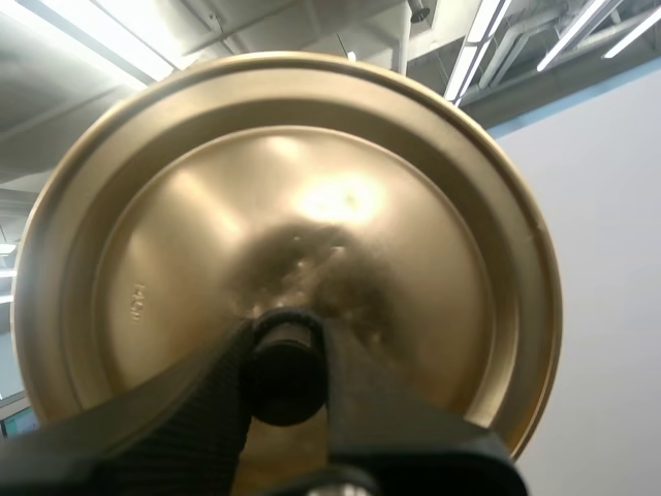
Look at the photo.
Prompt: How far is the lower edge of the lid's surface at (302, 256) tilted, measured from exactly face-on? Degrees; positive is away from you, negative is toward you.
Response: 6

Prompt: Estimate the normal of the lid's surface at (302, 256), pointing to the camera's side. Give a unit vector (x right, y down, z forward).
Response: (0.00, 0.08, -1.00)

